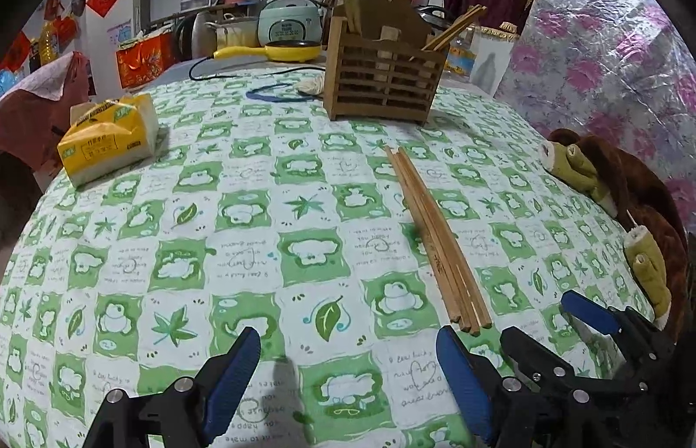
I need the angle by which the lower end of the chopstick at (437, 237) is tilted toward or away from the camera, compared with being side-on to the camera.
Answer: 40 deg toward
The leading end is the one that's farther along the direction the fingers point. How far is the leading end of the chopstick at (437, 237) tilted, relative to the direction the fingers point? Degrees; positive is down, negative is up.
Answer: -40
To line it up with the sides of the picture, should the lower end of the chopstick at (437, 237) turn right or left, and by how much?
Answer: turn it 24 deg left
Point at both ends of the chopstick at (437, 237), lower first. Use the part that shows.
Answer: (475, 334) and (391, 143)
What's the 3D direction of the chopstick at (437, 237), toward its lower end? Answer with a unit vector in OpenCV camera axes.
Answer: x=0.15, y=0.73, z=-0.67
